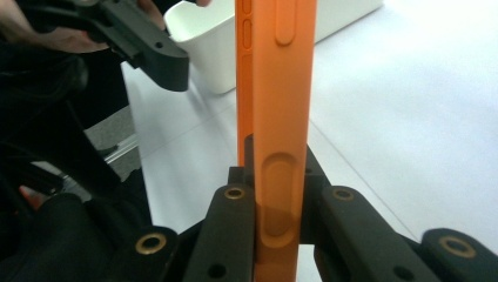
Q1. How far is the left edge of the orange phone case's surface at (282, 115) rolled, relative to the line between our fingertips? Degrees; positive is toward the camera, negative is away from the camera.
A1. 0

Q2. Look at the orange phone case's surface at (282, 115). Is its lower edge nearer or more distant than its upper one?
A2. more distant

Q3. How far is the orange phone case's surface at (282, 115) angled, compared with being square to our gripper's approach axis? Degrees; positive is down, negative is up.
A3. 3

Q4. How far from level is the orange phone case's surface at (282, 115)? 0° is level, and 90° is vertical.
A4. 58 deg

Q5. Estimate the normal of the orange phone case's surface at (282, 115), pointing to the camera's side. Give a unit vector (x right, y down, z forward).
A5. (0.01, 0.36, -0.93)

